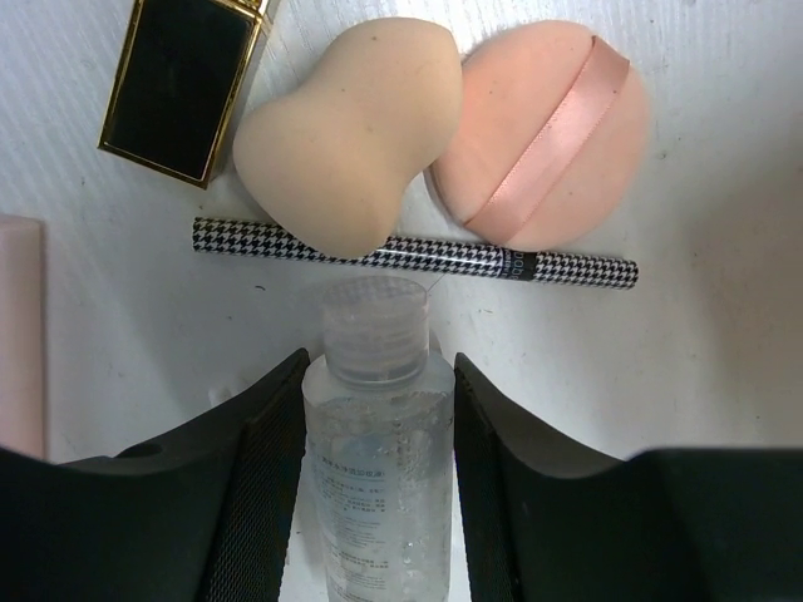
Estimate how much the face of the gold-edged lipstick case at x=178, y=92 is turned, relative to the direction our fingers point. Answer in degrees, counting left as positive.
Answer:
-13
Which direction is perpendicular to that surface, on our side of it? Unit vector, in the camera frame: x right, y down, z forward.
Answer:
(0.19, 0.37, -0.91)
